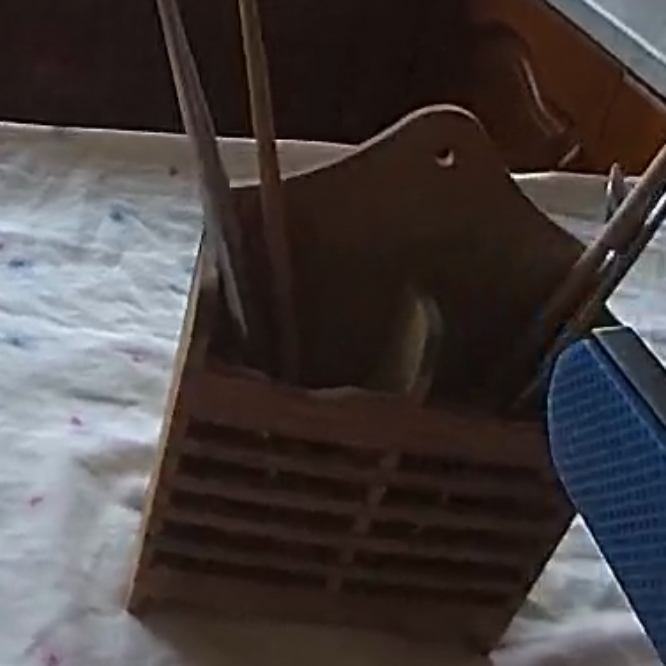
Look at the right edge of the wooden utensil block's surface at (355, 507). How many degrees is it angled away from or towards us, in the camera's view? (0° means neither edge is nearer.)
away by 6 deg
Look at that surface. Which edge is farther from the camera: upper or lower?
lower
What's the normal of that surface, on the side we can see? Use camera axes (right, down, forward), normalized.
[0.06, 0.59, -0.80]
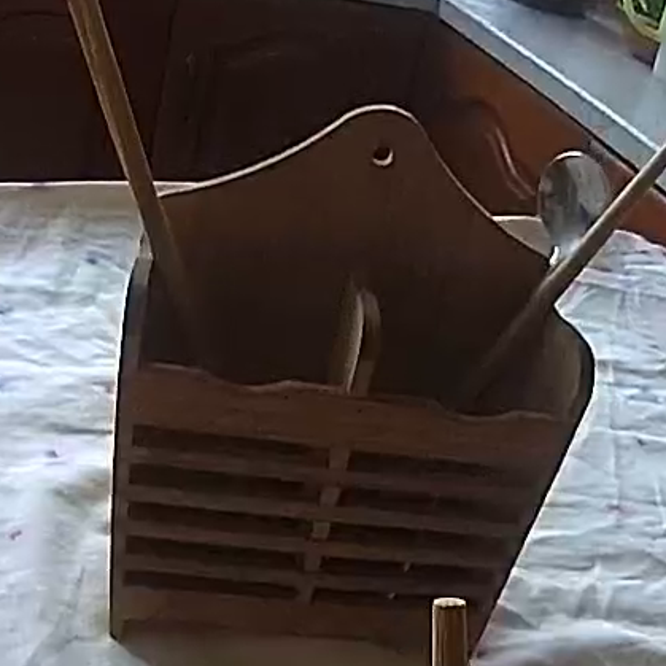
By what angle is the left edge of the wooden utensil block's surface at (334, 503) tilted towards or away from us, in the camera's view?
towards by 7 deg
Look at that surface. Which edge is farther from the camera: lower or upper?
lower
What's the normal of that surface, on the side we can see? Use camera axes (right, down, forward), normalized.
[0.08, 0.53, -0.85]
